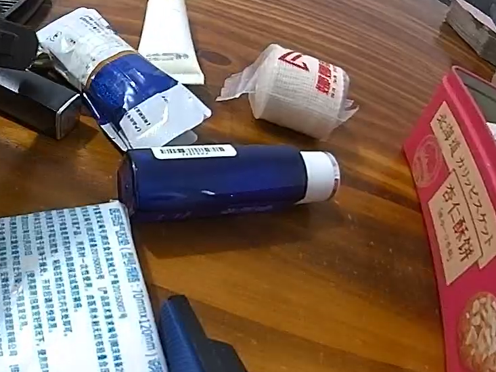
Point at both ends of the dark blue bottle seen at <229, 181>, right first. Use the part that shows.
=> <339, 173> and <118, 189>
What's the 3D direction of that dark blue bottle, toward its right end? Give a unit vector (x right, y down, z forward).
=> [0.88, -0.07, 0.47]
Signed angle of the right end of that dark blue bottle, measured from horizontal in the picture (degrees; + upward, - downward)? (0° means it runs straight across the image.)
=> 4
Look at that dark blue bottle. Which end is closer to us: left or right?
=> Left
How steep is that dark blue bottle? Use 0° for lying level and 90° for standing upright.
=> 1°
